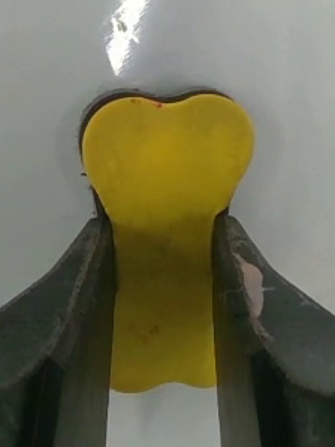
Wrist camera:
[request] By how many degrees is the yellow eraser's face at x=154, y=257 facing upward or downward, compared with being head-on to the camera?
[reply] 20 degrees downward
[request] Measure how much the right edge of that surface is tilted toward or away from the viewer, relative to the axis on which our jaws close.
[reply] 4 degrees away from the viewer
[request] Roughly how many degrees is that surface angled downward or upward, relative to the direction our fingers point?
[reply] 40 degrees upward
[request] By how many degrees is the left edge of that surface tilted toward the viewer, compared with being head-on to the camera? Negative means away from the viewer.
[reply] 3
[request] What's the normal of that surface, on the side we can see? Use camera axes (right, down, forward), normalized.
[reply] x=0.06, y=0.30, z=-0.95
